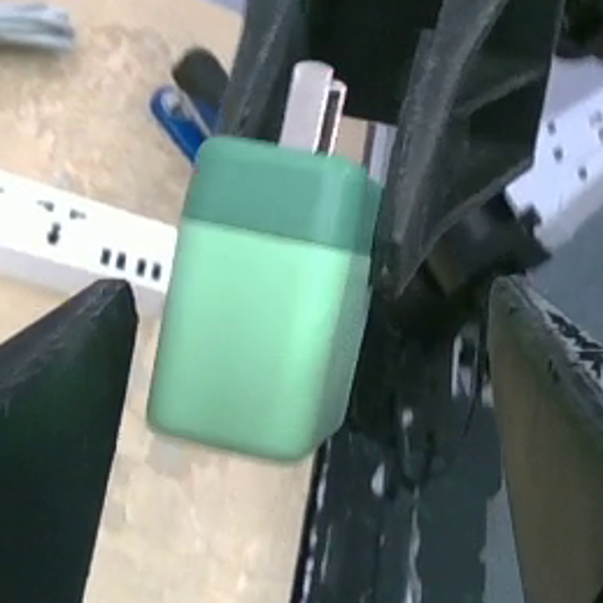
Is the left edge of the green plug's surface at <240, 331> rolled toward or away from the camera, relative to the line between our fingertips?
away
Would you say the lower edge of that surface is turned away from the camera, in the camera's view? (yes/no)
yes
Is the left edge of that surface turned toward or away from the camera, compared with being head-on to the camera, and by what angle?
16° away
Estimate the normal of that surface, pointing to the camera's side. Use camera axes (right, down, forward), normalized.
[-0.21, 0.13, -0.97]
